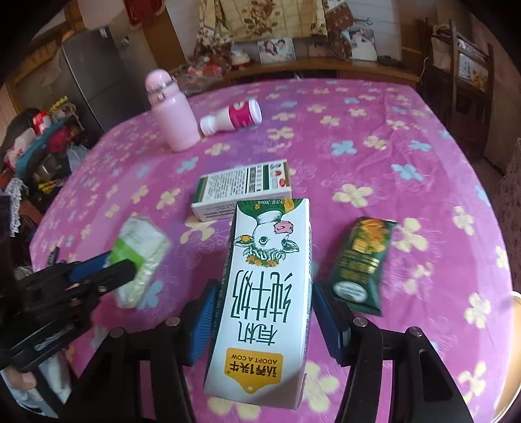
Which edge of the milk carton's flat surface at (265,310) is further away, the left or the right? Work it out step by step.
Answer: Normal (right, down, forward): (-0.17, -0.59, -0.79)
Result: left
